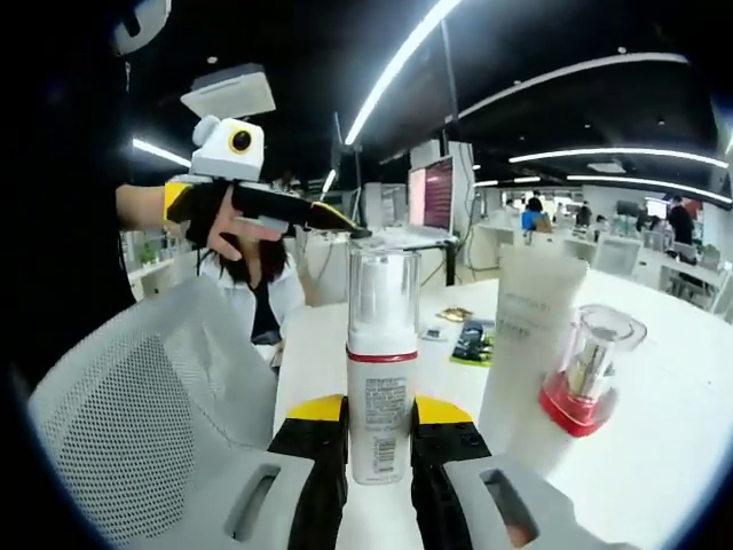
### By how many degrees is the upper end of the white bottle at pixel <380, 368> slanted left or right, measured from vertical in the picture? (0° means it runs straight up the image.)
0 degrees

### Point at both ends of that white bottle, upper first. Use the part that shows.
<381, 249> and <380, 485>

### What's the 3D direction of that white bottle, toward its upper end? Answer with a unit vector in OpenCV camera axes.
x=0.00, y=-1.00, z=-0.02

